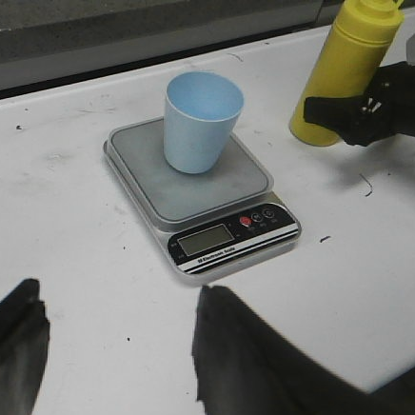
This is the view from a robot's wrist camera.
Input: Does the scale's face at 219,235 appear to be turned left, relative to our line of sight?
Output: no
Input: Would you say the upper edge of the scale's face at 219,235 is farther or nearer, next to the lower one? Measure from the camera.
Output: farther
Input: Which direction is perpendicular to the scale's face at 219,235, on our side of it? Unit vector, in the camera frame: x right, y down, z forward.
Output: [0.27, -0.56, -0.79]
